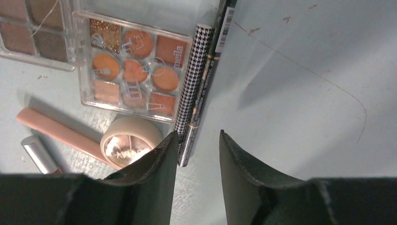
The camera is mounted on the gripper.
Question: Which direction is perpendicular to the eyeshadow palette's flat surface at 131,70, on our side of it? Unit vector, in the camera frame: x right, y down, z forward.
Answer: [-0.05, 0.54, -0.84]

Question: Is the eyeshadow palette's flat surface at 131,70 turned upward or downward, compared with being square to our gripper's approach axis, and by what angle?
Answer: 19 degrees up

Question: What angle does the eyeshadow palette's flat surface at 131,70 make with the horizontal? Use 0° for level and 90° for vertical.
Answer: 2 degrees

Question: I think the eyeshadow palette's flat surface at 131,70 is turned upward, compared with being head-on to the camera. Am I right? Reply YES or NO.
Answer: NO

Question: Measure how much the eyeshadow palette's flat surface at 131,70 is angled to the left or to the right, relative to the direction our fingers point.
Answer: 3 degrees left

